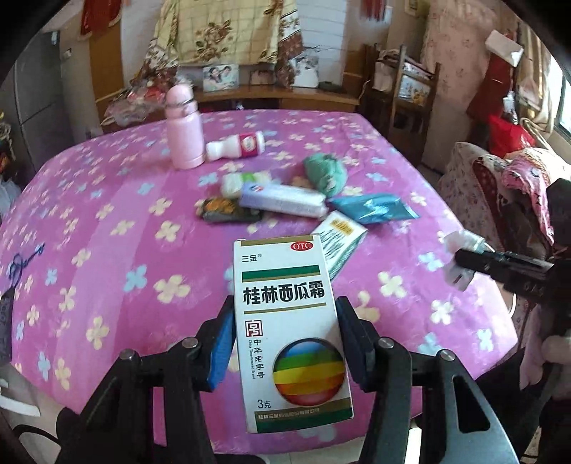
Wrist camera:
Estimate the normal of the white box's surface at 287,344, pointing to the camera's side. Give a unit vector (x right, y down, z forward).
x=0.04, y=-0.58, z=-0.81
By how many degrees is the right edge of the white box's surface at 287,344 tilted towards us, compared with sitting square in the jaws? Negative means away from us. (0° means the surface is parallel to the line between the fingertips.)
-1
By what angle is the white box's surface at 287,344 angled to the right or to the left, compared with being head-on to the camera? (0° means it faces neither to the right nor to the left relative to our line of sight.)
Right by 3 degrees.
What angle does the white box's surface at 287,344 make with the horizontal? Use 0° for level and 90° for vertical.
8 degrees.
